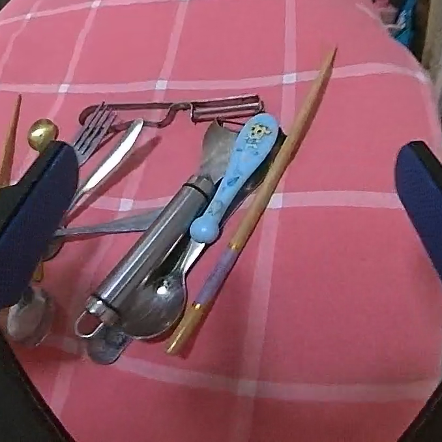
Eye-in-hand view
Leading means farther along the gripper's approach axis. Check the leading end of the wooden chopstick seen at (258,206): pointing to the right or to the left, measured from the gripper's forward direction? Right.
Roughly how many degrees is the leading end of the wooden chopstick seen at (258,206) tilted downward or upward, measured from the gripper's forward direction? 27 degrees up.
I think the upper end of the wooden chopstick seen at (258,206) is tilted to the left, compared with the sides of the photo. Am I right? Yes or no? No.
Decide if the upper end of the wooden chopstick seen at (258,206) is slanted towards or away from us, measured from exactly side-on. Away.
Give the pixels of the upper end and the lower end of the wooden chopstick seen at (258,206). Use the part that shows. (336,49) and (169,354)
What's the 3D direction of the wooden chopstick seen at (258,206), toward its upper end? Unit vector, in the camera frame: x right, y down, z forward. [0.48, -0.82, 0.31]
